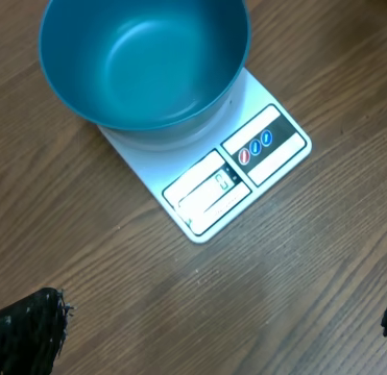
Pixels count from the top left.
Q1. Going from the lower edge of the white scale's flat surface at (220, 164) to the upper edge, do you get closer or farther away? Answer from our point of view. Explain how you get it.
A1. Normal (right, down, forward): [-0.05, -0.15, -0.99]
Result: farther away

